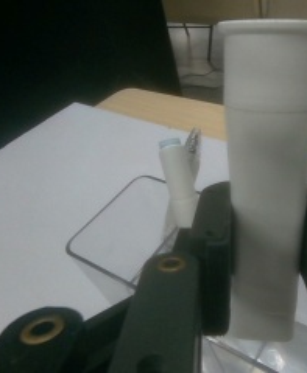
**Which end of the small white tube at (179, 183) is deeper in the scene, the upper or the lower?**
the lower end

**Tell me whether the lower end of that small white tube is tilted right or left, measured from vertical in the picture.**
right

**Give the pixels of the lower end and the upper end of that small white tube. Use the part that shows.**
(187, 227) and (170, 139)

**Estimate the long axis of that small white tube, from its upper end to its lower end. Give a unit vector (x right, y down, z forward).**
x=0.20, y=0.92, z=0.33

